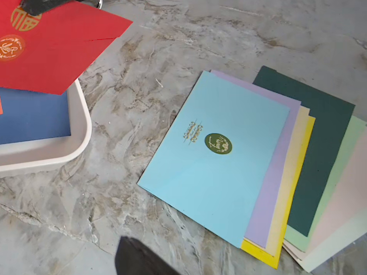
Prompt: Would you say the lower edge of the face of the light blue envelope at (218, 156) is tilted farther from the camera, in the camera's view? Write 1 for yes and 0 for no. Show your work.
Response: Normal (right, down, forward): [0.47, -0.46, -0.75]
Result: 0

